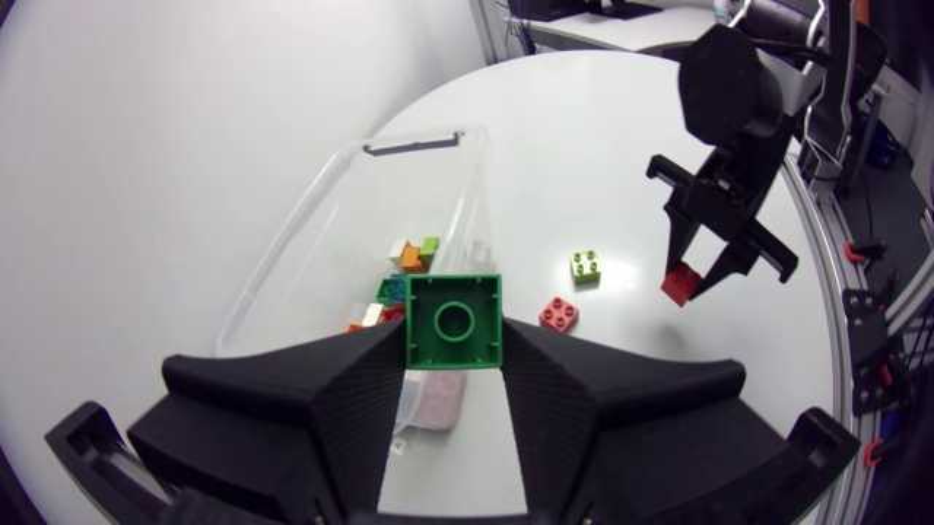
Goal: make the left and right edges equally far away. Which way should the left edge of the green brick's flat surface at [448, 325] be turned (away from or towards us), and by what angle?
turn it away from us by 1 deg
